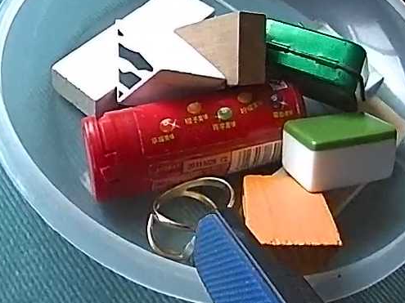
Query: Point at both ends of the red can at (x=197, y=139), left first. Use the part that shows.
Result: (x=87, y=163) and (x=305, y=111)
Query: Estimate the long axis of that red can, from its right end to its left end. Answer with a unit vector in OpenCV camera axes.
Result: x=-0.94, y=0.21, z=-0.27
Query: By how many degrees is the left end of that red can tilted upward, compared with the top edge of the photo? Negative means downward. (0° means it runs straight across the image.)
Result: -13
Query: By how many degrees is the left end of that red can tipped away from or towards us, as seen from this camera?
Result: towards us by 16 deg
